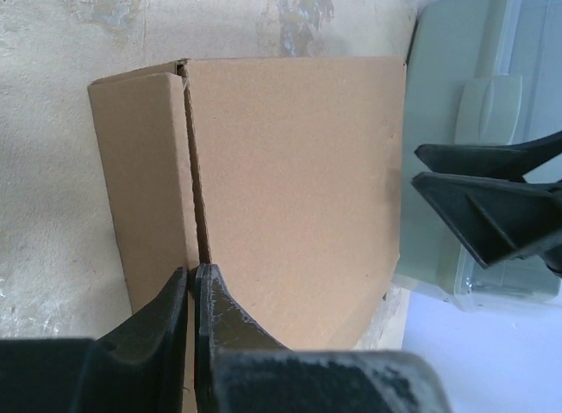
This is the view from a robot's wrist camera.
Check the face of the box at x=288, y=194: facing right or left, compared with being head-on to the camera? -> Right
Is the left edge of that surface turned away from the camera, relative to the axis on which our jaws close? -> No
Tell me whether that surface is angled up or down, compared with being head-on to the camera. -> Down
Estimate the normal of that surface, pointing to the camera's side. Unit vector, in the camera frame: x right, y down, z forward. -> [0.84, 0.12, -0.52]
